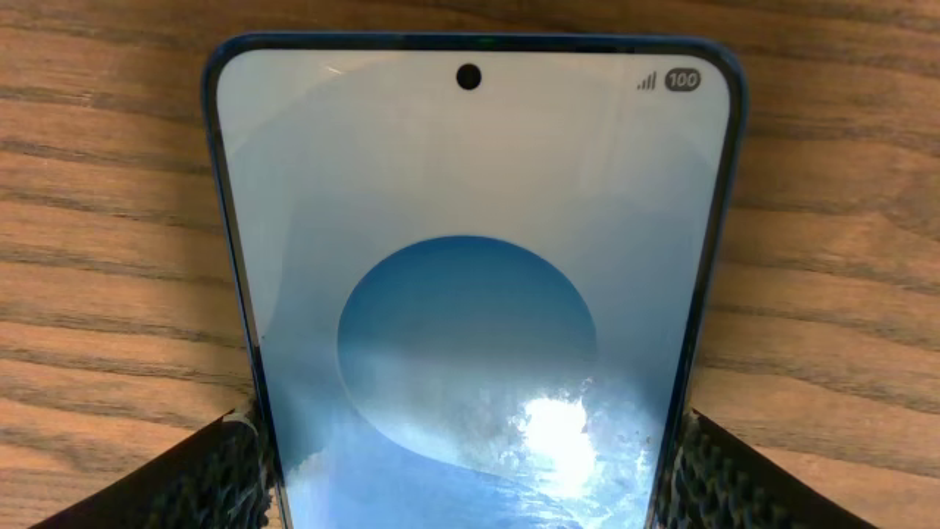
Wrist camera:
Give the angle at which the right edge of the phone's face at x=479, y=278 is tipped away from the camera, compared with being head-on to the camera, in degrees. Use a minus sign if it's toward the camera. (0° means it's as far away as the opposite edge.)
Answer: -1
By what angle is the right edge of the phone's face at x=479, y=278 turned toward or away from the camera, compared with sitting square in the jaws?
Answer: Toward the camera by 1 degree
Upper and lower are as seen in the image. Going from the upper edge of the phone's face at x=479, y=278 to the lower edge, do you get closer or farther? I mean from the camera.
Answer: Farther
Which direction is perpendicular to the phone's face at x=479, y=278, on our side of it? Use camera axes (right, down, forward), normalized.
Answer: x=-0.03, y=0.38, z=-0.92
